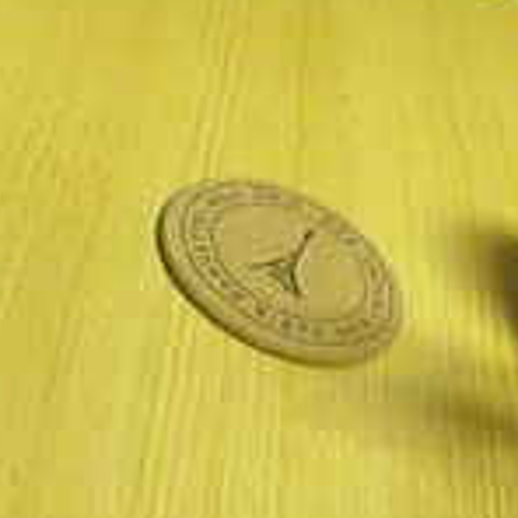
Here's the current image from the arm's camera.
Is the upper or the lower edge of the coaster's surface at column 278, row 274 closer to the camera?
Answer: The lower edge.
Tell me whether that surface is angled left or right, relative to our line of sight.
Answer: Right.
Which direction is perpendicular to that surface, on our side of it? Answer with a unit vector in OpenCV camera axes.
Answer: (0.40, -0.68, -0.61)
